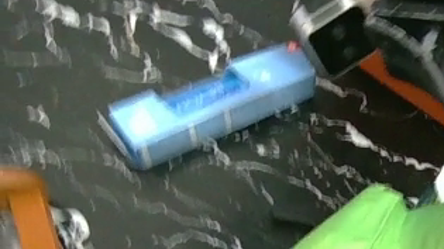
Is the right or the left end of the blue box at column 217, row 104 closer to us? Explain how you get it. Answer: Ends: left column 117, row 148; right column 310, row 63
Axis, right to left (right, down, forward): x=-0.87, y=0.45, z=-0.23
Result: left
